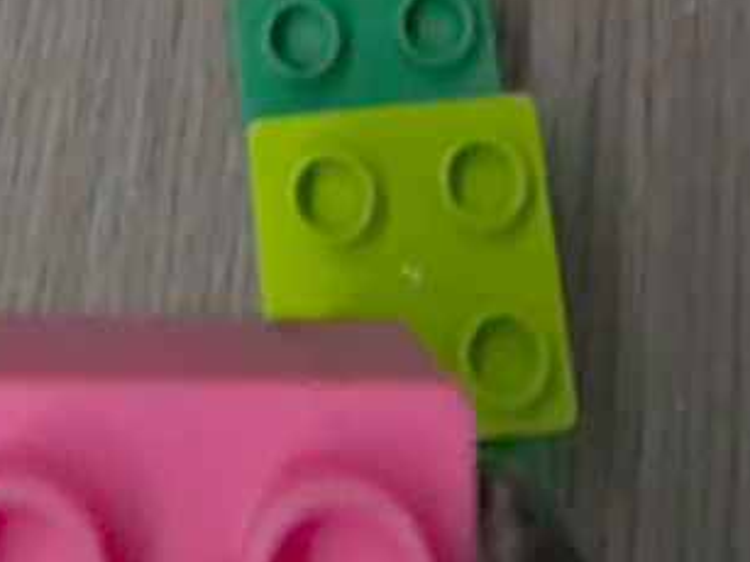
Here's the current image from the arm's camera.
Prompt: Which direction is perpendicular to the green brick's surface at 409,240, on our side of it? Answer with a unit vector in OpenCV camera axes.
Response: (0.10, 0.05, -0.99)

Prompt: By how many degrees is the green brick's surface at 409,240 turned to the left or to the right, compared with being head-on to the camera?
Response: To the right by 7°.

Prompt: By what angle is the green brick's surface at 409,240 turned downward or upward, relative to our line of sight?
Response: Downward by 2°.

